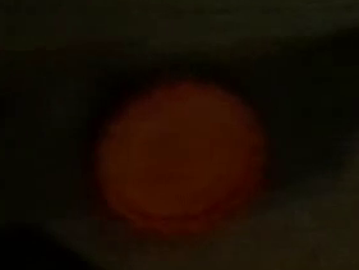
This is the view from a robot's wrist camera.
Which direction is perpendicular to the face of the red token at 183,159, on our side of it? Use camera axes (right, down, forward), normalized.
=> [0.20, 0.45, -0.87]
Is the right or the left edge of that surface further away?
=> right
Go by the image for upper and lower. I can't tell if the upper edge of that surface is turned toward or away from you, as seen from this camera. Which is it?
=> toward
